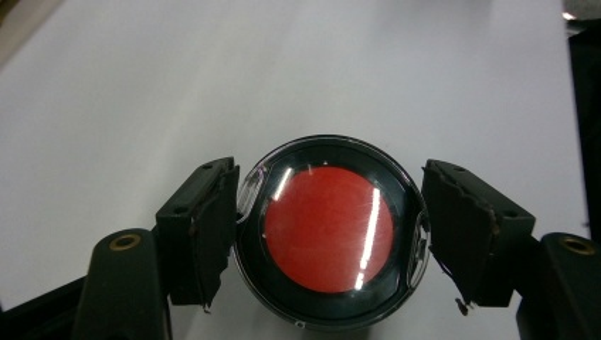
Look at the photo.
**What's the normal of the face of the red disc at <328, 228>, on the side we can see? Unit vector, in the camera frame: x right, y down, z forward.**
(0.03, -0.41, -0.91)

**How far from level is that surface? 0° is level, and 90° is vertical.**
1 degree.

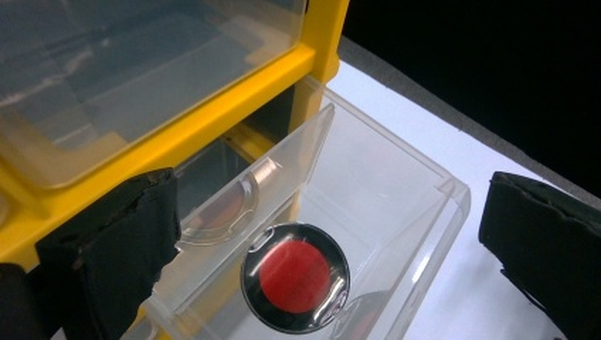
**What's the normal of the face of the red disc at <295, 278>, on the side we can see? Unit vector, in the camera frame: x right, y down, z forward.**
(0.07, -0.57, -0.82)

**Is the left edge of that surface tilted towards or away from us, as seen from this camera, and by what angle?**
Towards by 3 degrees.

